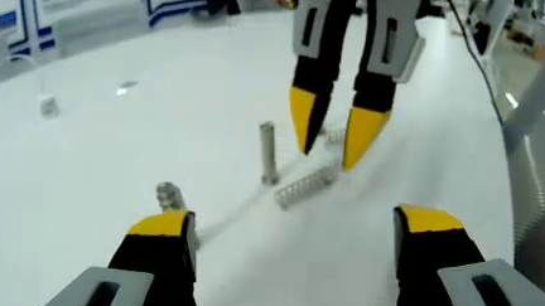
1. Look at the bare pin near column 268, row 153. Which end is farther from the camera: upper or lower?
lower
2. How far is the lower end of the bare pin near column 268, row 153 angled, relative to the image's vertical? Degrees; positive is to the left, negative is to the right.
-4
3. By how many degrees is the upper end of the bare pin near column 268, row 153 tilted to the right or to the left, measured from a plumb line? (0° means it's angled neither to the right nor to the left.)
0 degrees
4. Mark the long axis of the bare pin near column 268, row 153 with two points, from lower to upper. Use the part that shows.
column 270, row 185 and column 266, row 121
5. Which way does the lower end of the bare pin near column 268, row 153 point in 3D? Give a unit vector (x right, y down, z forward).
x=0.04, y=0.80, z=0.59
